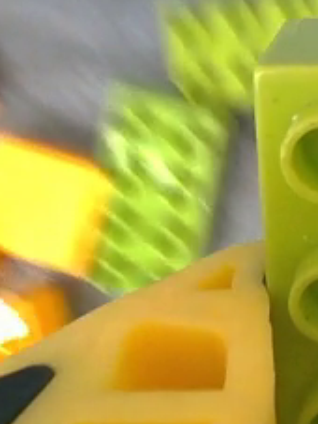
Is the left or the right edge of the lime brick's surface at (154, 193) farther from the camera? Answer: left
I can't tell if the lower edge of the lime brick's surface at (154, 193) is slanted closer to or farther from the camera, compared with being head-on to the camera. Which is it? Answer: farther
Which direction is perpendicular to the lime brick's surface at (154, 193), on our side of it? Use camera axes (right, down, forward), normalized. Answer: [-0.41, 0.36, -0.84]
